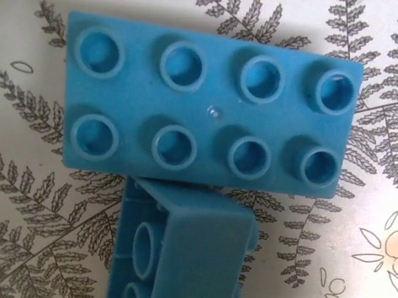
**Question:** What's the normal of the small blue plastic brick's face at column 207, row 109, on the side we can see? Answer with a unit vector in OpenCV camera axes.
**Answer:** (0.10, 0.08, -0.99)

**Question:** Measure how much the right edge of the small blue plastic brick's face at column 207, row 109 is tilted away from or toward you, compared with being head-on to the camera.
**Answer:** 7 degrees away

